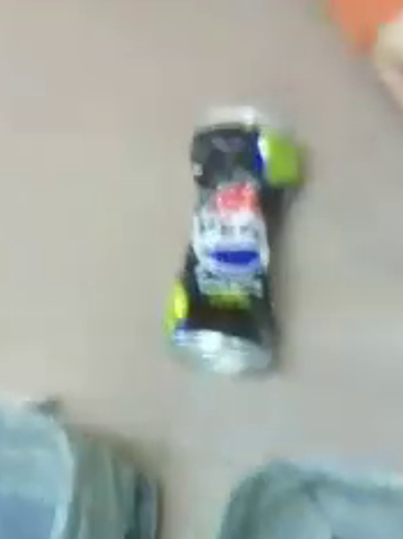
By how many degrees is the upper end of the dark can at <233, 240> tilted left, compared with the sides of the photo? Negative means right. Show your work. Ends: upper <255, 110>; lower <210, 371>
Result: -10
